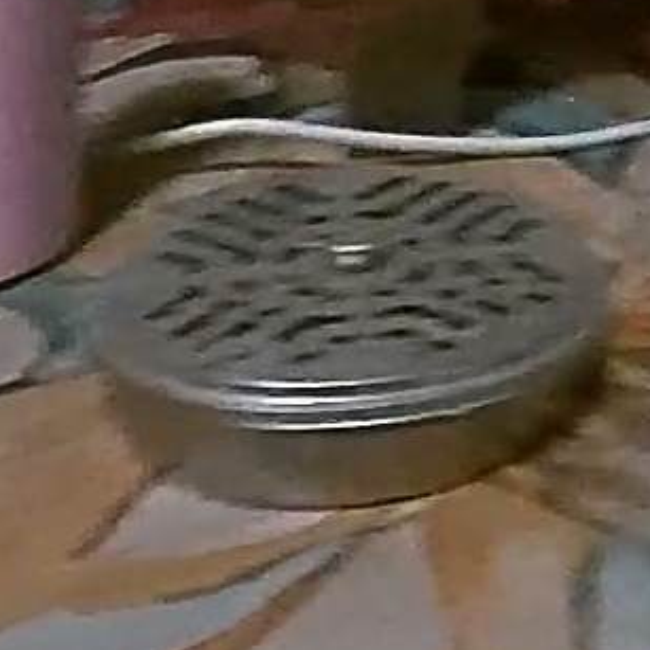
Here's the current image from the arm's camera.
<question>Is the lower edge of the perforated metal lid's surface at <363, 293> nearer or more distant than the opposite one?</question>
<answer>Nearer.</answer>
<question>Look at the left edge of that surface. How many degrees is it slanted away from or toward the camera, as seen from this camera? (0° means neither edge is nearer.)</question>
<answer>Toward by 4 deg.</answer>
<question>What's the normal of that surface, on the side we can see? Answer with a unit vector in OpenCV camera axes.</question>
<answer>[0.01, -0.84, -0.54]</answer>
